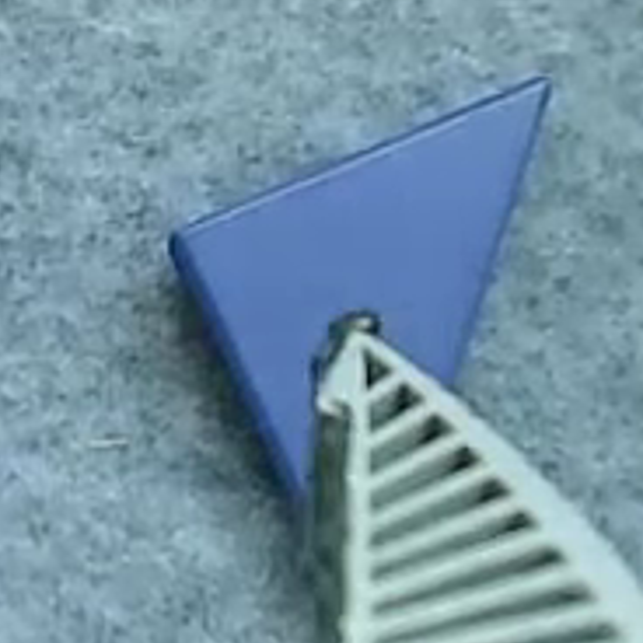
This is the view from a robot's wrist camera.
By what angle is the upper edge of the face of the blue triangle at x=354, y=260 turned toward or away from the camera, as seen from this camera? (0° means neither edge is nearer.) 15° away from the camera
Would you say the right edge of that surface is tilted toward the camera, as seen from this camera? no
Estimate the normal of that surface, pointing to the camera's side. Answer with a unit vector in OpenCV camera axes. (0.17, -0.22, -0.96)
